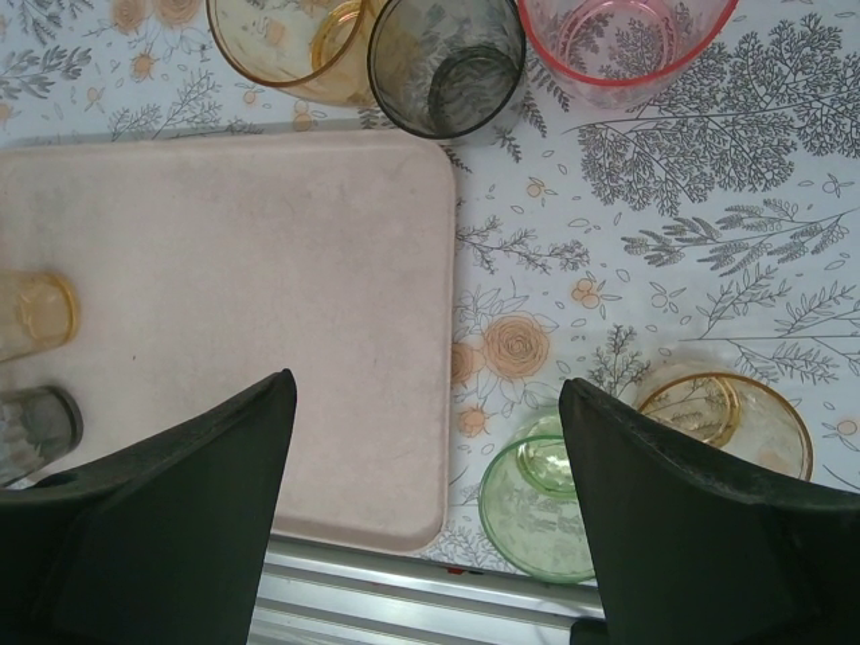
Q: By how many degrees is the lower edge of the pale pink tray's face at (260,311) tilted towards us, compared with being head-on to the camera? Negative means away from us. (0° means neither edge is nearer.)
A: -8
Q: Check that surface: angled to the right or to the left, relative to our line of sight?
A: left
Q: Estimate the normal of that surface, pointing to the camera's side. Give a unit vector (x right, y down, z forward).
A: [-0.28, 0.13, -0.95]
